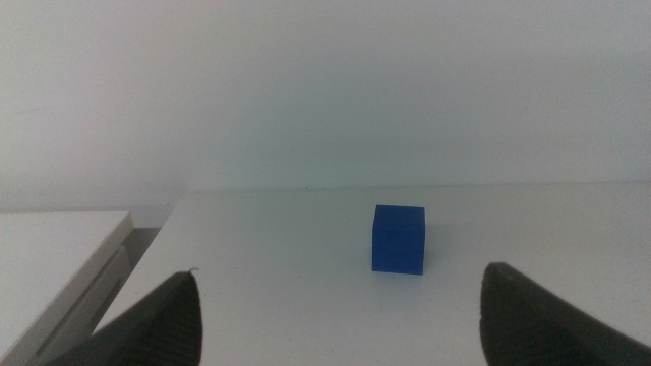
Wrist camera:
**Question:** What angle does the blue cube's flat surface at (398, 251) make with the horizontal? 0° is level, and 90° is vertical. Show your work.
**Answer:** Normal (right, down, forward): x=-0.23, y=0.39, z=-0.89
Up: x=-0.04, y=-0.91, z=-0.42
Result: 88°

